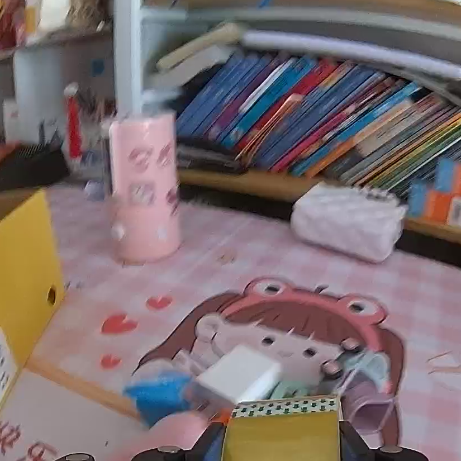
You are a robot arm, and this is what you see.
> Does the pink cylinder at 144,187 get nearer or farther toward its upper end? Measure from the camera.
Nearer.
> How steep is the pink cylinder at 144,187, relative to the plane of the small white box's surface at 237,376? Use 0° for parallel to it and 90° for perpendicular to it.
86°.
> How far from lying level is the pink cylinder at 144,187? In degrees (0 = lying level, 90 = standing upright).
89°.
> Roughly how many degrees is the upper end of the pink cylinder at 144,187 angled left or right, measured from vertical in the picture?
Left by 5°.
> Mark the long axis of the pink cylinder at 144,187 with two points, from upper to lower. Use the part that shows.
138,114 and 152,261
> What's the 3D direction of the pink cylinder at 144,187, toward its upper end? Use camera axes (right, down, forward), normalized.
(-0.02, -0.92, -0.39)
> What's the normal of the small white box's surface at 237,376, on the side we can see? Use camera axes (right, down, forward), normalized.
(0.03, -0.90, -0.43)
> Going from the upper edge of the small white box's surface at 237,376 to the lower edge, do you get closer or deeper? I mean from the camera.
Closer.
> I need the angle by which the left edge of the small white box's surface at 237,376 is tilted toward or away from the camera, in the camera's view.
Toward the camera by 2°.
